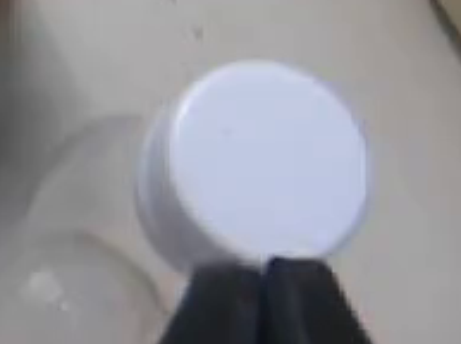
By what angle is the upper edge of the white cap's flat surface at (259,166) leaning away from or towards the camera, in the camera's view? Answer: Away from the camera by 24°
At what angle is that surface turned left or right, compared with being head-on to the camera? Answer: Right by 24°
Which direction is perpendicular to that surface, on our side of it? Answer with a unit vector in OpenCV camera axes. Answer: [0.35, -0.38, -0.86]
